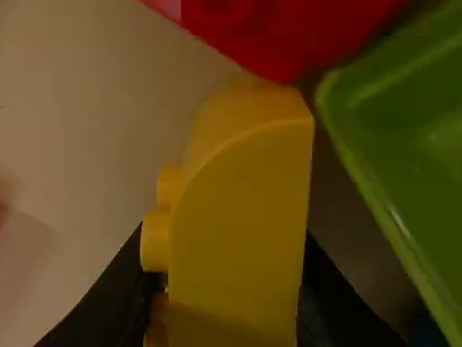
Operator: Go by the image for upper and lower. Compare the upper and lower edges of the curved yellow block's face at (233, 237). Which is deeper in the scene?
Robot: Lower.
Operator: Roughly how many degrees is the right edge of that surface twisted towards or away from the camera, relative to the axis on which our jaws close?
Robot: 0°.
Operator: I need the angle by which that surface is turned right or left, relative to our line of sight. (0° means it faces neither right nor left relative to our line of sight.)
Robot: Right by 2°.
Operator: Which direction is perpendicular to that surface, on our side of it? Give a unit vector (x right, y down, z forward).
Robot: [0.03, 0.40, -0.92]
